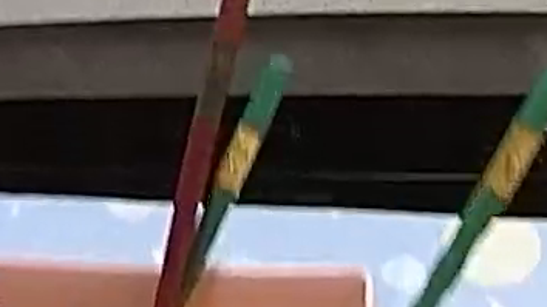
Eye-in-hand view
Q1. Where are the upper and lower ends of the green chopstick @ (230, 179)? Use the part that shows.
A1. (283, 54) and (178, 304)

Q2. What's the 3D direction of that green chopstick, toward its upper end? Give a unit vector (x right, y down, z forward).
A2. (0.39, -0.90, -0.19)

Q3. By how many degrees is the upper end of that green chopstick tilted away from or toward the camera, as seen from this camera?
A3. Toward by 14 deg

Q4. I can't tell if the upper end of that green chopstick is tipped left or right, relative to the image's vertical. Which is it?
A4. Right

